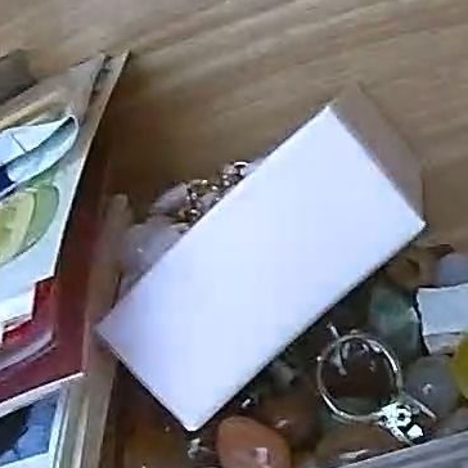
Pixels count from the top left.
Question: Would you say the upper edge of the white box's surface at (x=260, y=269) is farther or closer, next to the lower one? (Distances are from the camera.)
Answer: closer

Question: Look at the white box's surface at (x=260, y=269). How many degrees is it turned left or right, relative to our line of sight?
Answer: 8 deg left

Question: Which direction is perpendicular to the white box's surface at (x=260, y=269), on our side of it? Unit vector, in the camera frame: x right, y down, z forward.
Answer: x=-0.16, y=0.29, z=-0.94

